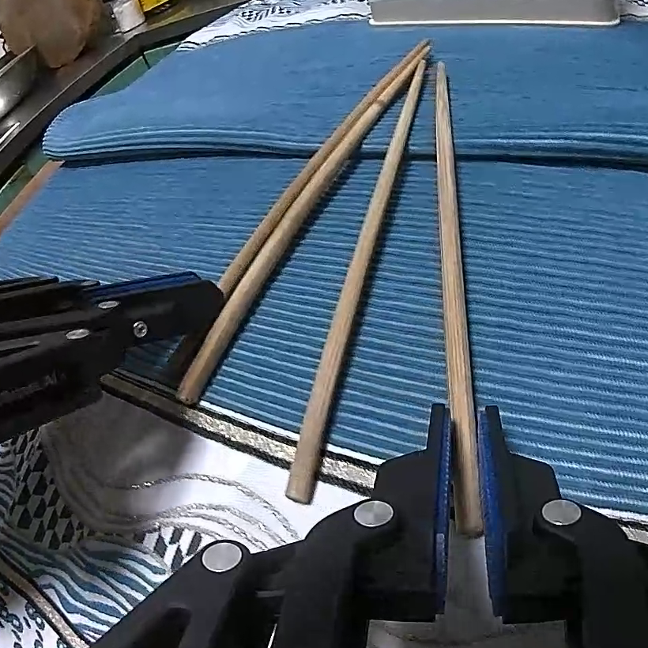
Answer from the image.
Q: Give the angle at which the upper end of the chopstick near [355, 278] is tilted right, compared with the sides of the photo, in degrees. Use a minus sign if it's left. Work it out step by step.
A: Ends: upper [428, 59]; lower [297, 502]
Result: 16
